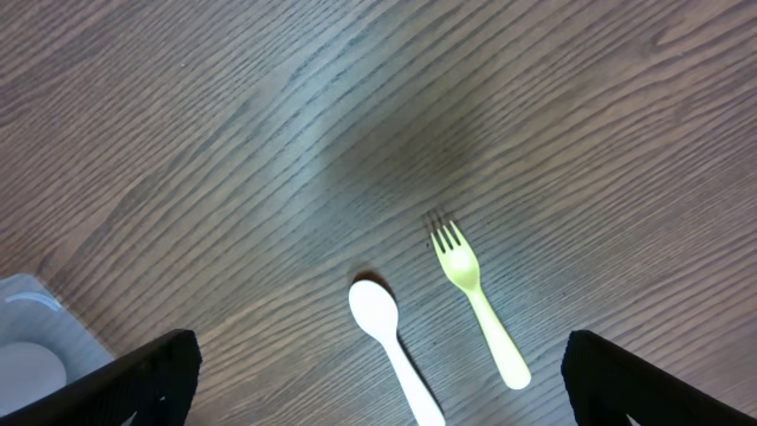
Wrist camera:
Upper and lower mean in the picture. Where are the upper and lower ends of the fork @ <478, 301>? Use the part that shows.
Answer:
<440, 224> and <522, 388>
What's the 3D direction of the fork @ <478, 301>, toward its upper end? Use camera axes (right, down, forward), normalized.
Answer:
(-0.46, -0.85, -0.24)
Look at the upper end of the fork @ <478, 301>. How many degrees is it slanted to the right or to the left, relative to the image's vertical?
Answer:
Left by 27°.
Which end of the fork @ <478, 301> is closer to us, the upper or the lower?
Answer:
Upper.
